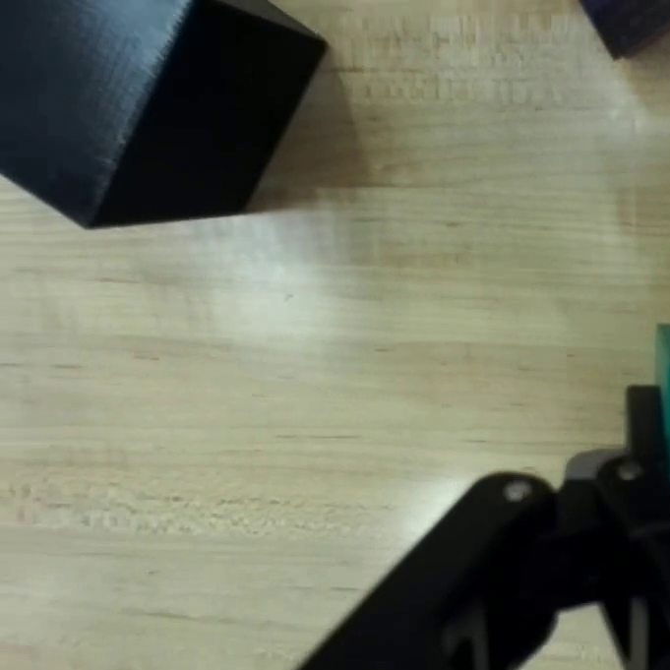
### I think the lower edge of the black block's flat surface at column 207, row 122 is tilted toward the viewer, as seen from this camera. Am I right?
nope

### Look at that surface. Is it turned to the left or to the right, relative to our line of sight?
right

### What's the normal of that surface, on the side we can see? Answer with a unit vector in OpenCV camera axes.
[0.80, 0.55, -0.24]

